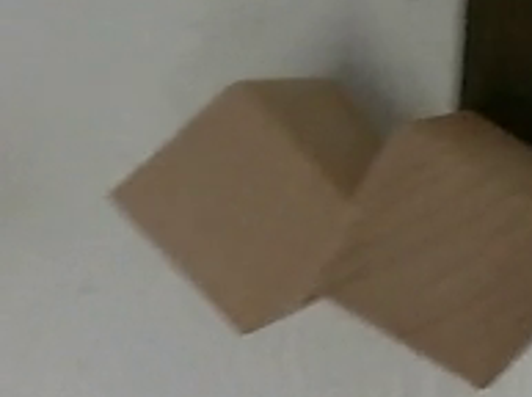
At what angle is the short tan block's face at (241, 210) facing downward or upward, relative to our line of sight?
Downward by 9°.
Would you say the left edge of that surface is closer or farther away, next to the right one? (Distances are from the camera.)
Farther away.
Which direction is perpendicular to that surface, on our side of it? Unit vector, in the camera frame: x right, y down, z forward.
[-0.46, 0.13, -0.88]
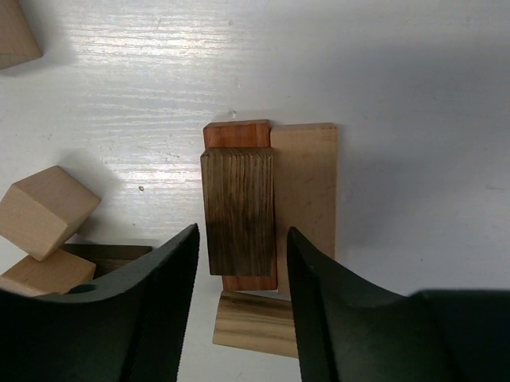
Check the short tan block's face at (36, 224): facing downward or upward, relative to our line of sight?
Downward.
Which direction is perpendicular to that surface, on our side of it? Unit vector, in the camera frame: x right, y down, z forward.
[-0.04, 0.33, -0.94]
